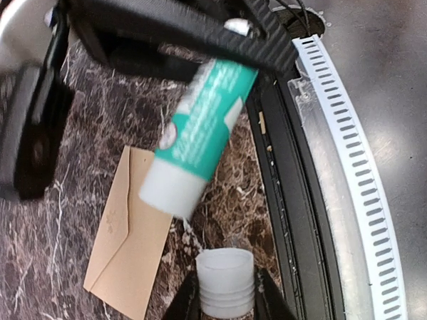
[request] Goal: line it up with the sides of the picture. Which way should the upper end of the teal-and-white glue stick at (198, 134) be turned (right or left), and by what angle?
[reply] Turn it left by 26°.
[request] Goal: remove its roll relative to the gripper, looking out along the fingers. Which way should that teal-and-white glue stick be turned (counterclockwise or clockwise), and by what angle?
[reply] Turn it counterclockwise by 30°.
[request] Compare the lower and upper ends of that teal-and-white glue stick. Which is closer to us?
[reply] Lower.
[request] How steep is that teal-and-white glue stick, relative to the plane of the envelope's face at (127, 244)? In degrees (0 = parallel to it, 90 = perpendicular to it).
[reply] 3°.
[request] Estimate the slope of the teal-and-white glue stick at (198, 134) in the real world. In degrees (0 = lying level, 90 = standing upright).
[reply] 3°.
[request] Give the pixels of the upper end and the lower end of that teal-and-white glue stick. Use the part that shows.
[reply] (235, 58) and (162, 211)
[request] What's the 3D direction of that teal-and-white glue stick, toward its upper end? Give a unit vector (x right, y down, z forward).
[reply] [0.41, -0.90, 0.11]
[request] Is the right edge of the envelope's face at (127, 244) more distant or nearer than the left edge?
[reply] Nearer.
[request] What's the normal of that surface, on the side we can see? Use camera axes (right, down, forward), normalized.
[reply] [-0.30, -0.31, -0.90]
